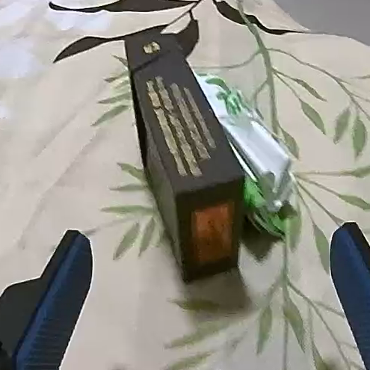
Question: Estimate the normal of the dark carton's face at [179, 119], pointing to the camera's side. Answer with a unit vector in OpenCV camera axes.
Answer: x=-0.05, y=-0.63, z=-0.77

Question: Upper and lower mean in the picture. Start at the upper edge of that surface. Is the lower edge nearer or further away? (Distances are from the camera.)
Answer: nearer

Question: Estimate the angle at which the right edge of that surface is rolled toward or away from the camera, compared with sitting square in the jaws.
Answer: 2° toward

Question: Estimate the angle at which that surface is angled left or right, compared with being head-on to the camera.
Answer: 5° left

